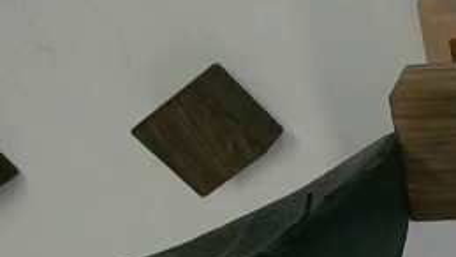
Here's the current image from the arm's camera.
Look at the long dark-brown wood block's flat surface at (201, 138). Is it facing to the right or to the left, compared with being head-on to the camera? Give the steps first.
Normal (right, down, forward): x=-0.39, y=0.45, z=-0.80
Result: left

